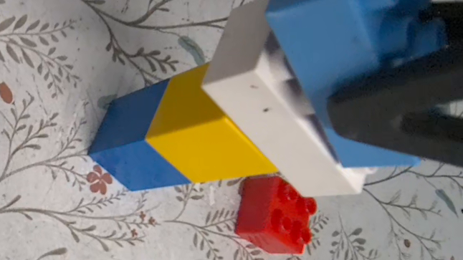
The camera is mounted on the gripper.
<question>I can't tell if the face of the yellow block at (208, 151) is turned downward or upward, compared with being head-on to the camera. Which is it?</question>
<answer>Down.</answer>
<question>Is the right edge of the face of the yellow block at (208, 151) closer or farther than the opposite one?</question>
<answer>Closer.</answer>
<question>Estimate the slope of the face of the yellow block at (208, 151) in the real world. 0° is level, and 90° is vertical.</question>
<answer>89°.</answer>
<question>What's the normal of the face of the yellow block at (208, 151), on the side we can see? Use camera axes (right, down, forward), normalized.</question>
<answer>[-0.26, 0.77, -0.59]</answer>
